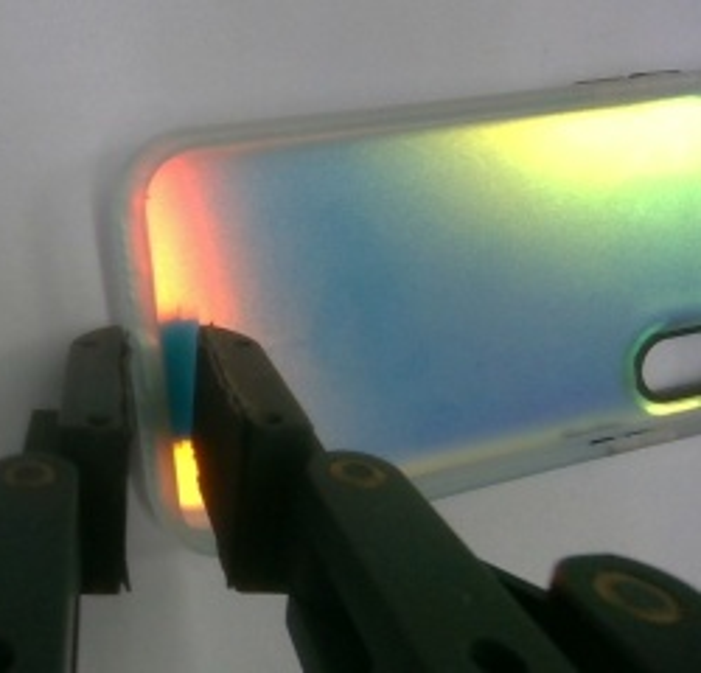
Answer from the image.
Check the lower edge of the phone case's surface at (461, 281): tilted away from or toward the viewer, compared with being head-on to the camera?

away

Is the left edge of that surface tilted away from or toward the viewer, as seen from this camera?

toward

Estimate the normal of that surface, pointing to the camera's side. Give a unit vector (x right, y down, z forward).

(0.55, 0.19, -0.81)

